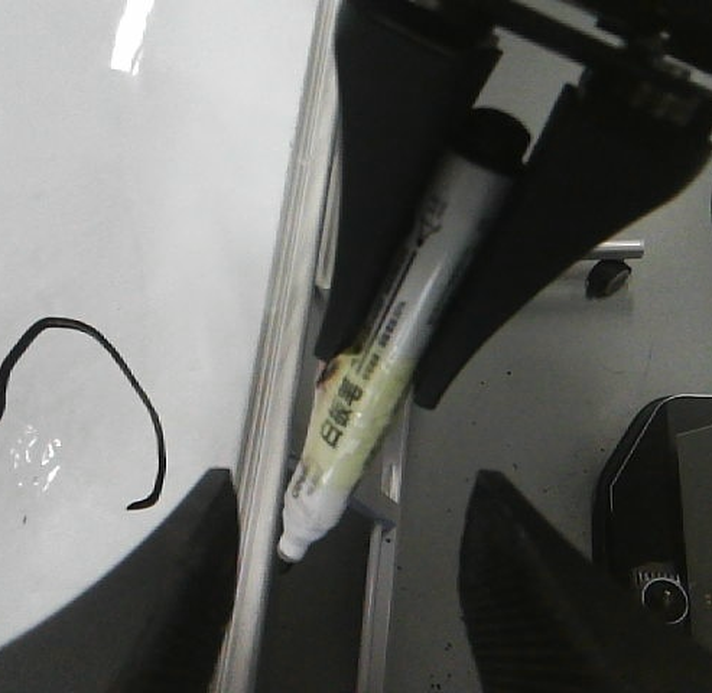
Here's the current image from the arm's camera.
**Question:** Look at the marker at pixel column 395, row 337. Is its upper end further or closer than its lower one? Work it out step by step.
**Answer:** Ends: upper column 504, row 113; lower column 287, row 561
Axis, lower to upper (right, down, forward): [0.33, -0.75, -0.58]
Result: Closer.

